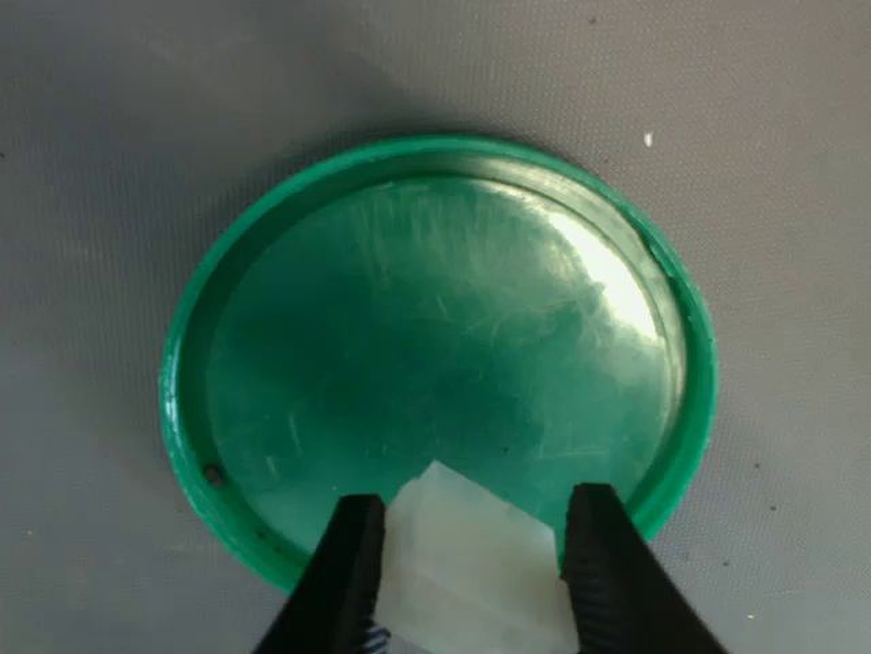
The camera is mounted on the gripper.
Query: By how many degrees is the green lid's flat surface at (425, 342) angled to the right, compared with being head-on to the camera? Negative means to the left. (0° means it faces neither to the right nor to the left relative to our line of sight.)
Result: 3
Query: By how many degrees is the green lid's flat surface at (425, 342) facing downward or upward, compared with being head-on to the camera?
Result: down by 24 degrees
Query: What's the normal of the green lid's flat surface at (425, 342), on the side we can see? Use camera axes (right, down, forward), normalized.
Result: [0.05, 0.38, -0.92]
